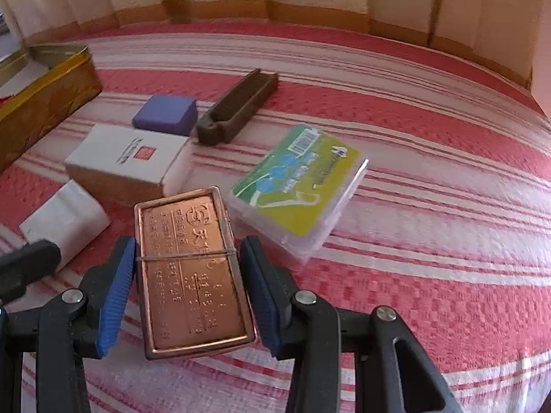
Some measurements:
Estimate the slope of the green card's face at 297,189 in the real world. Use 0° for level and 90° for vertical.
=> 1°.
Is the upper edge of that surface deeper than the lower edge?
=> Yes.
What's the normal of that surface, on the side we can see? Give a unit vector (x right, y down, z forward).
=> [0.08, -0.56, -0.82]
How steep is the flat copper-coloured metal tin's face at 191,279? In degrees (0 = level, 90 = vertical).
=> 4°.
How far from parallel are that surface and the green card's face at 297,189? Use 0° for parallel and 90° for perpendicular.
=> 2°.
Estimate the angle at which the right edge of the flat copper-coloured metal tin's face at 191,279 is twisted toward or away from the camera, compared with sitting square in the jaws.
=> 10° toward.
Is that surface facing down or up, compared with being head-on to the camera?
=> Up.
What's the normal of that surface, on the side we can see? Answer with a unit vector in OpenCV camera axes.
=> [0.08, -0.53, -0.85]
